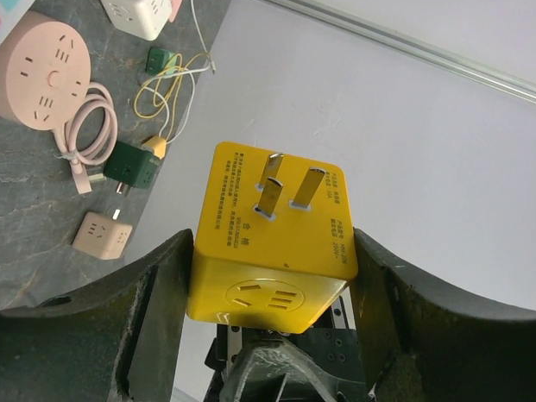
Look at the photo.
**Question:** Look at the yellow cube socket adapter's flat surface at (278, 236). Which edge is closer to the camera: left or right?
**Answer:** Left.

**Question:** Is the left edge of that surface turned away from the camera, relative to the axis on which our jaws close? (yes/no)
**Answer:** No.

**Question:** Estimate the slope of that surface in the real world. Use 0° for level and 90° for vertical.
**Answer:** 88 deg.

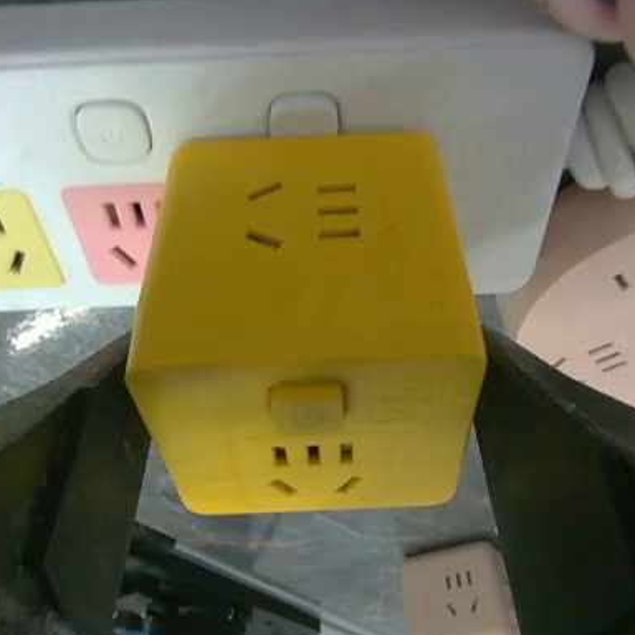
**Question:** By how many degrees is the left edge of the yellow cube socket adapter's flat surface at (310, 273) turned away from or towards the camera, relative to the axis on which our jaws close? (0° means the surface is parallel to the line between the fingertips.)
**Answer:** 2 deg away.

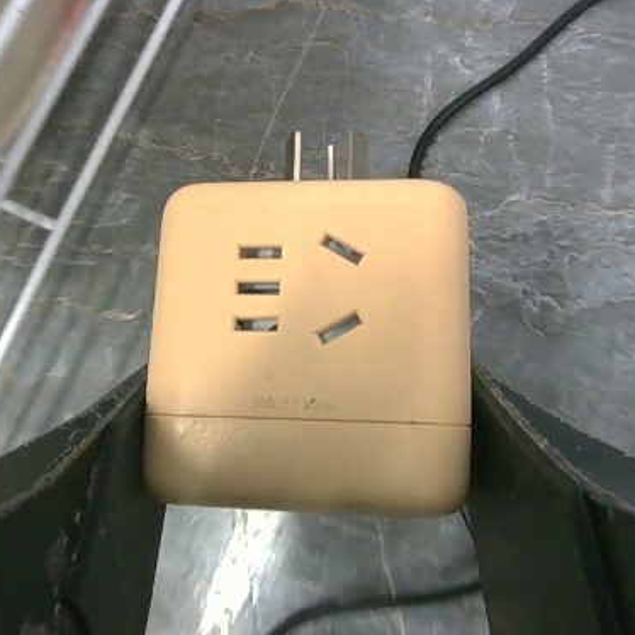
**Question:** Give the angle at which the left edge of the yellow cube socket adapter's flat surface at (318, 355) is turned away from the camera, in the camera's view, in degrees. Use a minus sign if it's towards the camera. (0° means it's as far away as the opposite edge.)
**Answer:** 7

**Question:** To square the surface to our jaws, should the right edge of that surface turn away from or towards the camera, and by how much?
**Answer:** Turn it 6 deg away from the camera.

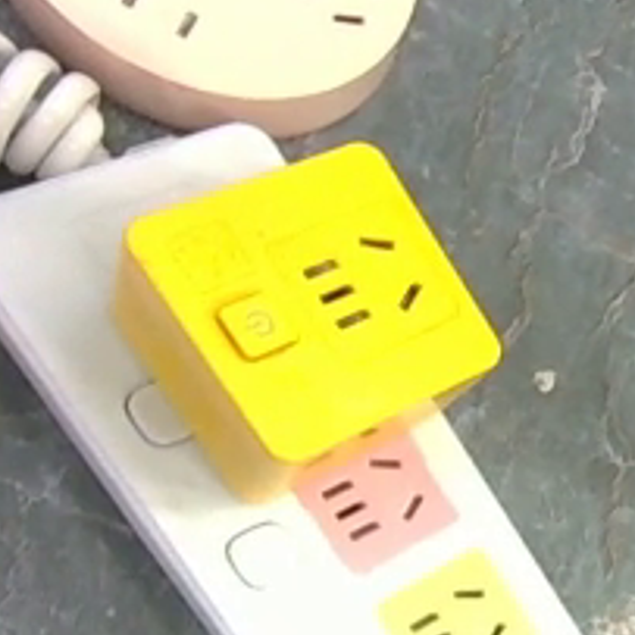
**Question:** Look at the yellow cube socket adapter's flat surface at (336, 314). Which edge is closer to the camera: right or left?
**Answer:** Left.

